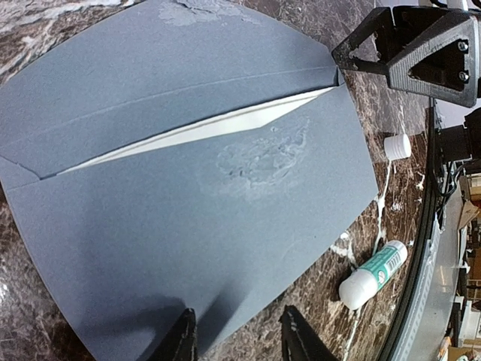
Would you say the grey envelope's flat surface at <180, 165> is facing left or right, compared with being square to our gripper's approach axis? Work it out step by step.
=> Normal (right, down, forward): [0.56, -0.13, -0.82]
Fingers: [-0.02, -0.40, 0.92]
Result: Right
